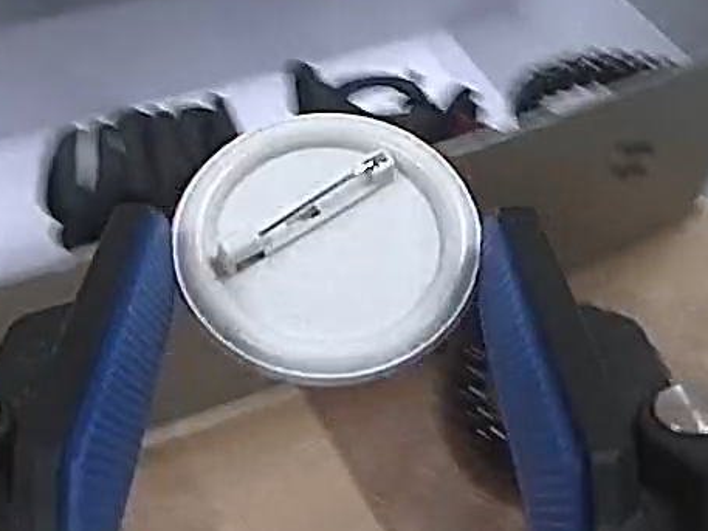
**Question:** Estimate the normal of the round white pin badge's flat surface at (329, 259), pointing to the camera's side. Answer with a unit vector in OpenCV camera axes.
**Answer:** x=0.06, y=-0.36, z=-0.93

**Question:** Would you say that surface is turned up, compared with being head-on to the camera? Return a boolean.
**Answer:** true

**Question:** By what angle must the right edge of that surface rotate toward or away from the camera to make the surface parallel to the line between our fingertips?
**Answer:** turn it 1° toward the camera

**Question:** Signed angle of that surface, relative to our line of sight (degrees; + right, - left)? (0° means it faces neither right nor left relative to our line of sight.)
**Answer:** 2

